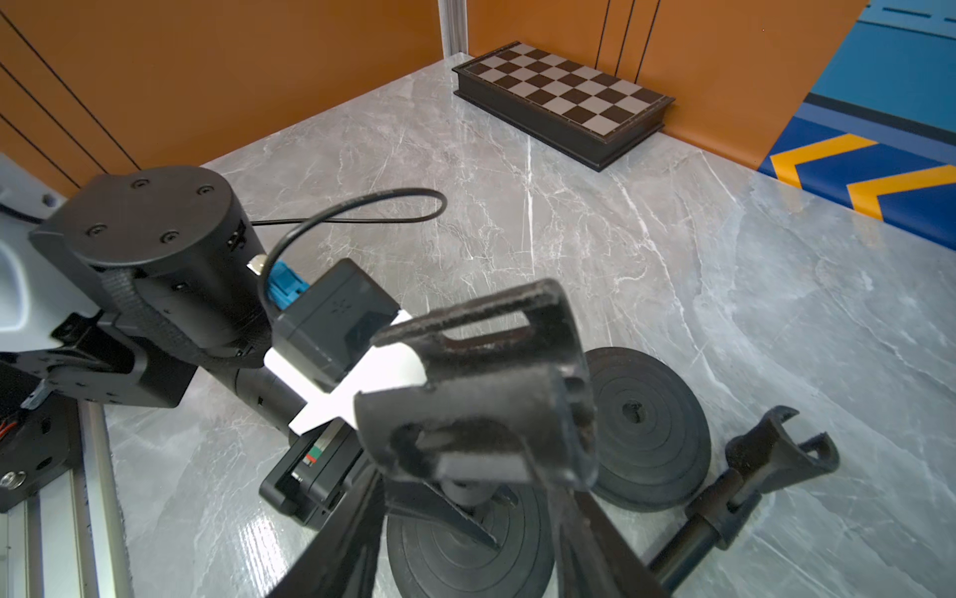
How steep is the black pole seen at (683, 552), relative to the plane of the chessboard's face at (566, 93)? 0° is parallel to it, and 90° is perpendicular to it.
5 degrees
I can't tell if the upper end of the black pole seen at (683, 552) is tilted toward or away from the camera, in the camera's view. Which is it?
away from the camera
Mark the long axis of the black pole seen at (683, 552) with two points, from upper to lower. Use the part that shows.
(709, 524) and (657, 581)
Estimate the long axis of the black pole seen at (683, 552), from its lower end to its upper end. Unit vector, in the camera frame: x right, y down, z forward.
(0.81, -0.54, 0.24)
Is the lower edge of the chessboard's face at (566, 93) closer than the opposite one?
yes
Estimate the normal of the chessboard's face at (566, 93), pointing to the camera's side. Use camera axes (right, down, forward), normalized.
(-0.04, -0.59, -0.81)
